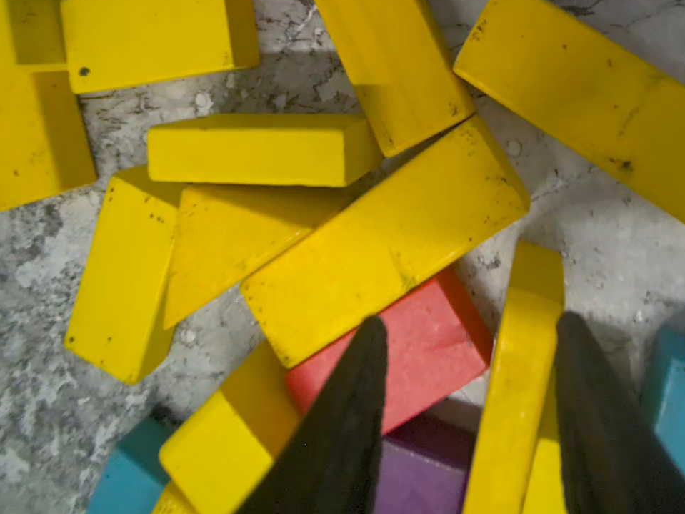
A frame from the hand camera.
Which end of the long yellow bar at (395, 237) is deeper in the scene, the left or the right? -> the left end
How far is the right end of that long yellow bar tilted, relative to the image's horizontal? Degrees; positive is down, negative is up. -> -37
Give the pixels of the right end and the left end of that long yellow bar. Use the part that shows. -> (505, 155) and (263, 335)
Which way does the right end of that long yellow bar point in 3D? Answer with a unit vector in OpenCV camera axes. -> [0.73, -0.49, -0.48]
